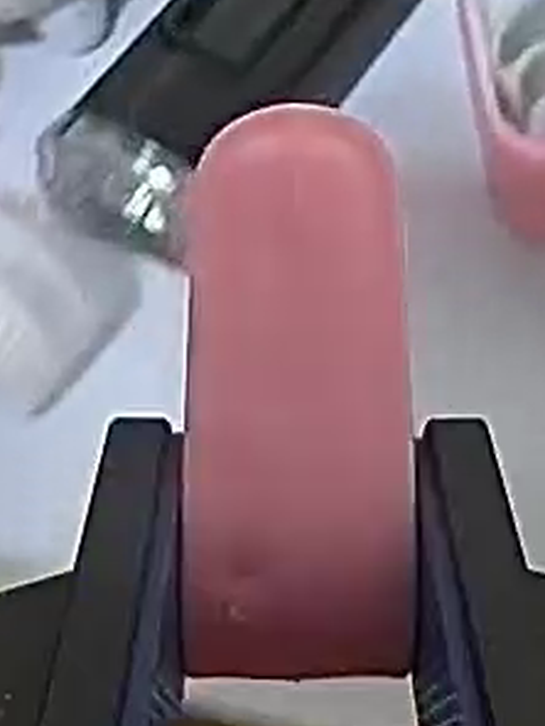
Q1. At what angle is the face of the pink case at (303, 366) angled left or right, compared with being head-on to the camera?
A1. Left by 5°

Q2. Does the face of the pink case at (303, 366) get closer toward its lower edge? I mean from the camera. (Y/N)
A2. Y

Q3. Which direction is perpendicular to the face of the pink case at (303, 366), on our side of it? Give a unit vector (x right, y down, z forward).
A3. [-0.10, -0.38, -0.92]

